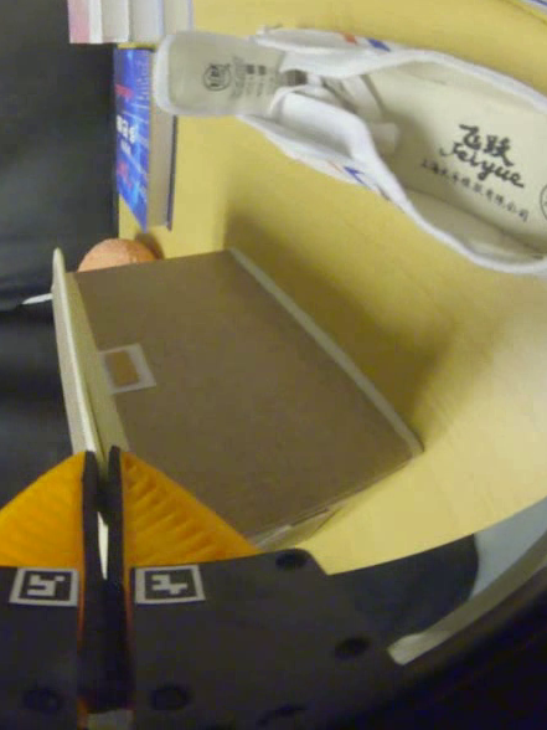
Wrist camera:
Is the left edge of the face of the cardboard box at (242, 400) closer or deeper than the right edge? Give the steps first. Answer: Normal (right, down, forward): [0.25, -0.69, -0.68]
Result: closer
